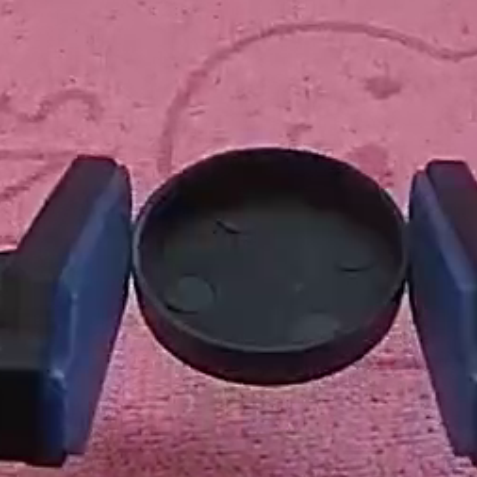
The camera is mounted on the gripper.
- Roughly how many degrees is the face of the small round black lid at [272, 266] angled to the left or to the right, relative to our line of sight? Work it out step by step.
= Normal (right, down, forward): (-0.03, -0.57, -0.82)
Result: 1° left
